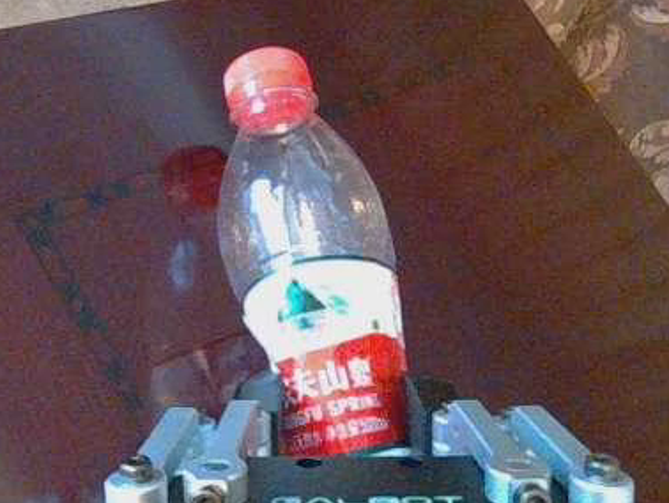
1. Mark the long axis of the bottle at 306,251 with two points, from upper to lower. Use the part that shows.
254,50 and 359,454
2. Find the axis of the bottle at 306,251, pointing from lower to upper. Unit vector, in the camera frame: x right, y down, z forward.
(-0.24, -0.87, 0.43)
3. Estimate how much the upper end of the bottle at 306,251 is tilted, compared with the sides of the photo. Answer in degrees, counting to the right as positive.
-15
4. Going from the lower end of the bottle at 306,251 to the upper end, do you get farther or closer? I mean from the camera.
Farther
